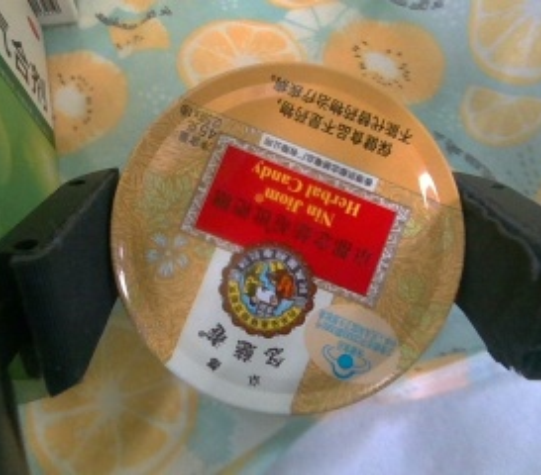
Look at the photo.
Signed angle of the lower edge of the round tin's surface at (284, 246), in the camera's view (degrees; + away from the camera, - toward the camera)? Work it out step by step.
Normal (right, down, forward): x=0.06, y=-0.08, z=-1.00
Result: -3
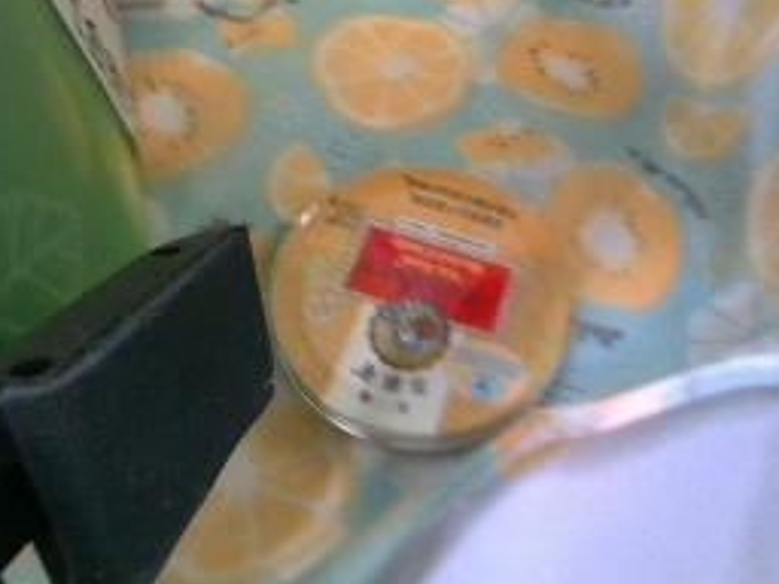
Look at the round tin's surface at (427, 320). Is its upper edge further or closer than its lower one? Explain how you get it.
Normal (right, down, forward): x=-0.02, y=-0.42, z=-0.91
Result: Further
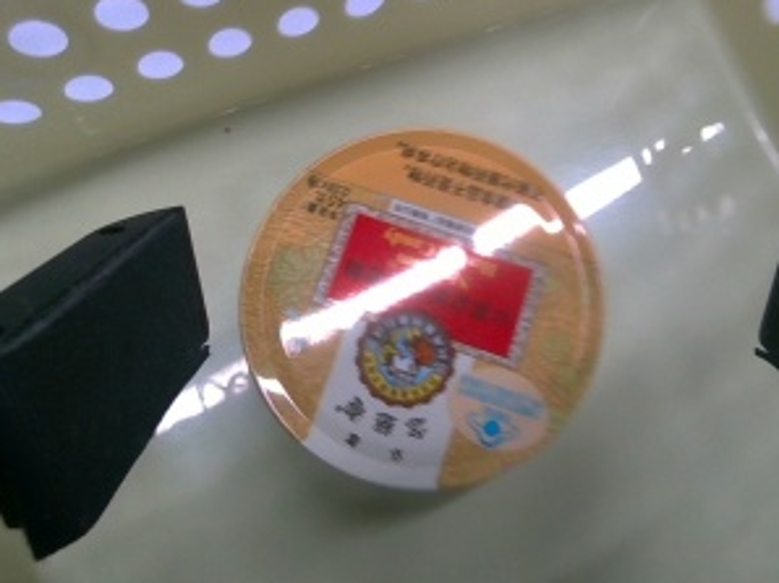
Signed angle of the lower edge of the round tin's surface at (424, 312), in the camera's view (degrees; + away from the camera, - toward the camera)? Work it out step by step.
Normal (right, down, forward): x=-0.05, y=-0.17, z=-0.98
Result: -8
